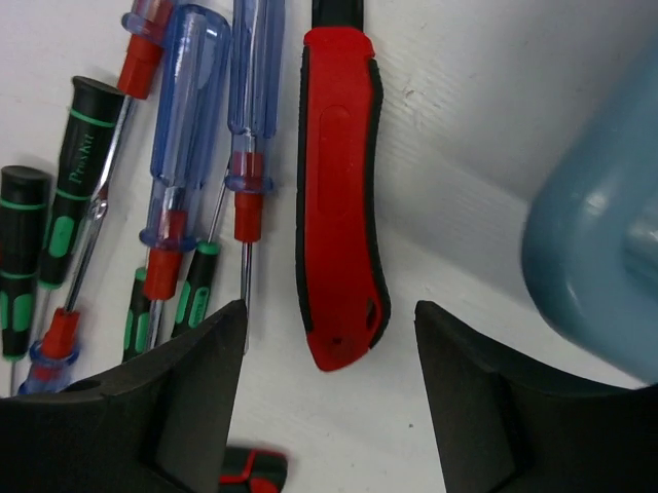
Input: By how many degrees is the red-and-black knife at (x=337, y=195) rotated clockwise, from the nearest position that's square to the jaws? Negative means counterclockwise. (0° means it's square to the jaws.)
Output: 0
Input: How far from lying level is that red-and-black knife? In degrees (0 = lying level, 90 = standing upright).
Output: 4 degrees
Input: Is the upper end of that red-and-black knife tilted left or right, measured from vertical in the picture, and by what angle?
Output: 0 degrees
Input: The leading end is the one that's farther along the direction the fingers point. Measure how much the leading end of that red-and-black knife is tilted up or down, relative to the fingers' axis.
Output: 55 degrees up
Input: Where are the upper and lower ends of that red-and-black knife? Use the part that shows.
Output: (x=336, y=0) and (x=338, y=371)
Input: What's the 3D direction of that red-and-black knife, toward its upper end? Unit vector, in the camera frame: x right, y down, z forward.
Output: x=-0.01, y=-0.98, z=-0.21
